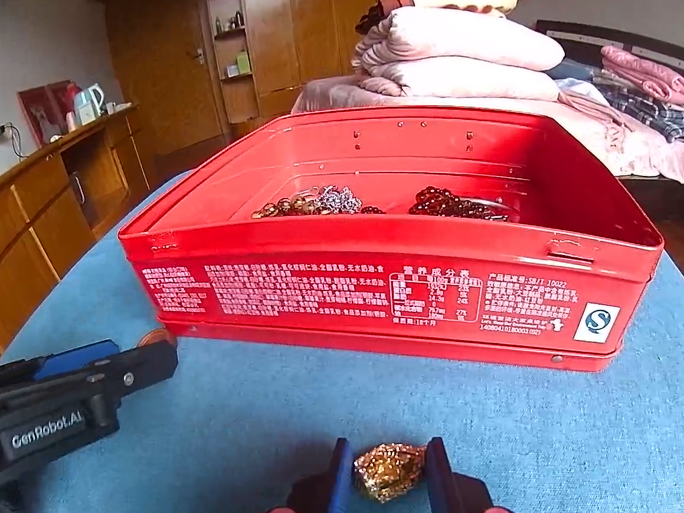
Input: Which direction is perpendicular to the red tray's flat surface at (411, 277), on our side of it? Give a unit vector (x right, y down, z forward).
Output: (-0.26, 0.54, -0.80)
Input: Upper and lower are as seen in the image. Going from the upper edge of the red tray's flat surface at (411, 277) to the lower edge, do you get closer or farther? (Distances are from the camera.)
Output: farther
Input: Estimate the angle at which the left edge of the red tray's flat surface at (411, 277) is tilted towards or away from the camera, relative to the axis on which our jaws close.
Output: away from the camera by 10 deg
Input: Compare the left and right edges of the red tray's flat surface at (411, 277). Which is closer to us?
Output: the right edge
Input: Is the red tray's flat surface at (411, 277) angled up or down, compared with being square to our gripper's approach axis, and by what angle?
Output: down by 35 deg
